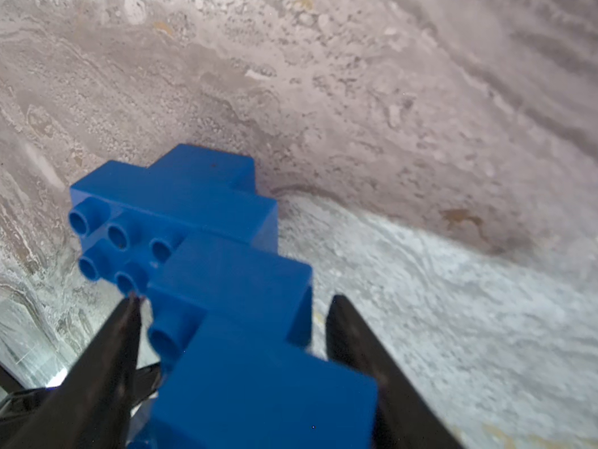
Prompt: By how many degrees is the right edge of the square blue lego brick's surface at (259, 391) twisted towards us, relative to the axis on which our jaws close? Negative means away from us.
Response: 2

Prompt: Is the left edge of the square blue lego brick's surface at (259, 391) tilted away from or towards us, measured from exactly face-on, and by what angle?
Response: 1 deg towards us.

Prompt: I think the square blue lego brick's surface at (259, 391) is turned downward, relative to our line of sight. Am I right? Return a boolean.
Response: False

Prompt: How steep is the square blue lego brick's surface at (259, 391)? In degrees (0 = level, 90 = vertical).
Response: 87 deg.

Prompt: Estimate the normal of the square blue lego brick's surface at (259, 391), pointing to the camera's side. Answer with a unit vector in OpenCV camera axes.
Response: [0.06, -0.76, -0.65]

